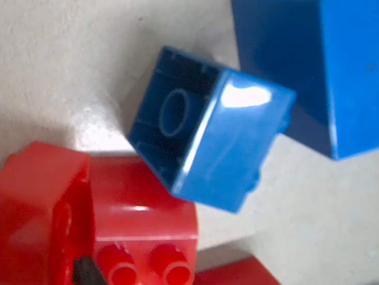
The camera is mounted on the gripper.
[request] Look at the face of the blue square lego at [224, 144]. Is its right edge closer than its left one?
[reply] No.
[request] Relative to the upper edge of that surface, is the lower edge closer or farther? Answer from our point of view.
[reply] Farther.
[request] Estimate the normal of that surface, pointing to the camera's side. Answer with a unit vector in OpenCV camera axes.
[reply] [0.42, 0.36, -0.84]
